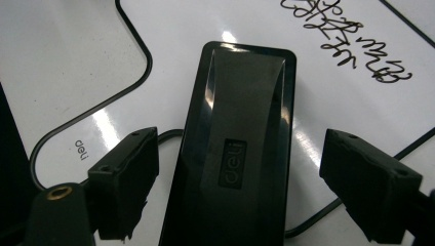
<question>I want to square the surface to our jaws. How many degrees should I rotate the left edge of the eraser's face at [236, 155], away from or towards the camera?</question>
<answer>turn it towards the camera by 3 deg</answer>
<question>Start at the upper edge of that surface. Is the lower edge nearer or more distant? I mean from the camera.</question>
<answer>nearer</answer>
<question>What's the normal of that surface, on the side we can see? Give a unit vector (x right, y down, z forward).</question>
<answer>[-0.04, -0.32, -0.95]</answer>
